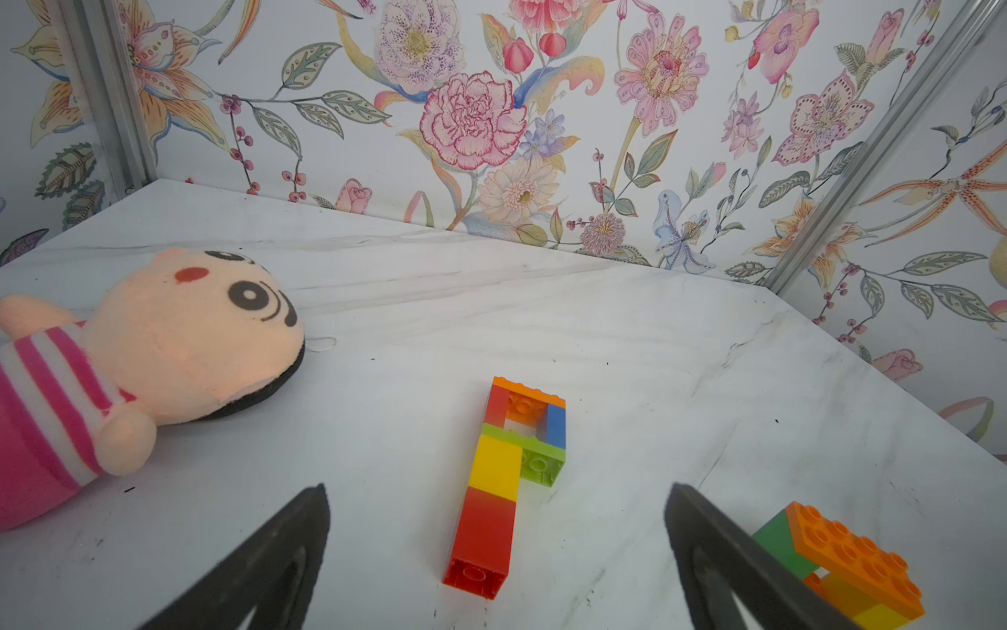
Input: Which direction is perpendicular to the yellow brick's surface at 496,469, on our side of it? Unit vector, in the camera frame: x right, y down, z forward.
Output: (0.27, -0.80, -0.54)
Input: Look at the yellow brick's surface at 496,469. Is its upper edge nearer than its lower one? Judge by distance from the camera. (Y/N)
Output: N
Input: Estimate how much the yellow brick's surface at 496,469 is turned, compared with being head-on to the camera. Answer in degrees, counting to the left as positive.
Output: -18
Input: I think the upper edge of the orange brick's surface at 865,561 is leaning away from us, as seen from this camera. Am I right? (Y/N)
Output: Y
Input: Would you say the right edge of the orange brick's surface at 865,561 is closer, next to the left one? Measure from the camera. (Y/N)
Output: N
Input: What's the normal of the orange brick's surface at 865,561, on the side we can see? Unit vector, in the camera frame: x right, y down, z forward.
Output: (0.22, -0.80, -0.57)
